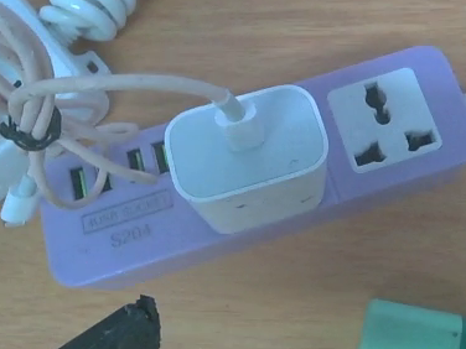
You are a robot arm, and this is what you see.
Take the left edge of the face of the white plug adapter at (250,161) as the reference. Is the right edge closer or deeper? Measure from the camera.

Closer.

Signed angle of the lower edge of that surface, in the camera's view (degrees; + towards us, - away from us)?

17

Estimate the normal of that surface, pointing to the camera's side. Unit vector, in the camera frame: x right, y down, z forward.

[-0.17, -0.26, -0.95]

